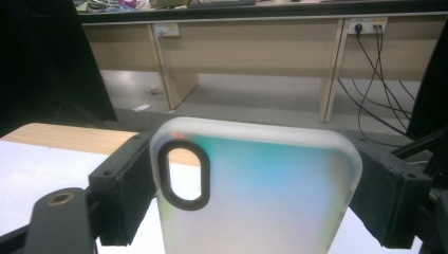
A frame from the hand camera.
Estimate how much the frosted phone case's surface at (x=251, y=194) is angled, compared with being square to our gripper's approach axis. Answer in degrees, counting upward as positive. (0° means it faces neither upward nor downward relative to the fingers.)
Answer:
-7
